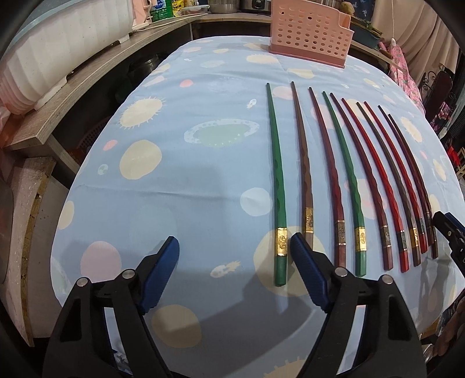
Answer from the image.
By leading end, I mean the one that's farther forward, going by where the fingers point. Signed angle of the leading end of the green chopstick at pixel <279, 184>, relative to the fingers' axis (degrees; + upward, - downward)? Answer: 46
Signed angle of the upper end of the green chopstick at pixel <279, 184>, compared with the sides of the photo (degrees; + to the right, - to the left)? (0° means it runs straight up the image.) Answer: -4
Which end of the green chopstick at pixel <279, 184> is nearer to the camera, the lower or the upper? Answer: the lower end
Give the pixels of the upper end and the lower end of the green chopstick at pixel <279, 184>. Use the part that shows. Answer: <267, 83> and <280, 286>
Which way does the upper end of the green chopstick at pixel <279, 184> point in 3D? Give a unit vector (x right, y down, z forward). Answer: [0.07, -0.88, 0.48]
